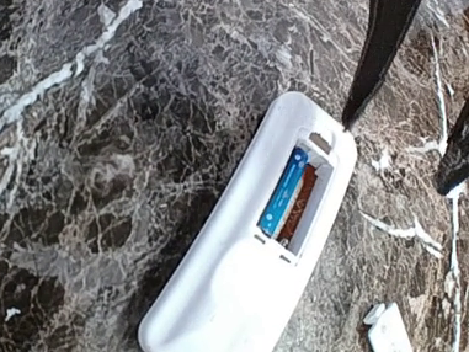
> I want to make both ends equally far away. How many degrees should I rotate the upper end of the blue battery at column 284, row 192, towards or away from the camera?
turn it 31° towards the camera
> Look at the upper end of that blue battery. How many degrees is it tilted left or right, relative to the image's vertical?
25° right
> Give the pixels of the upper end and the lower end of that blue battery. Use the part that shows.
column 303, row 149 and column 264, row 234
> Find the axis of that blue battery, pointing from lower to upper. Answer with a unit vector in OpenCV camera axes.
x=0.42, y=-0.76, z=0.50
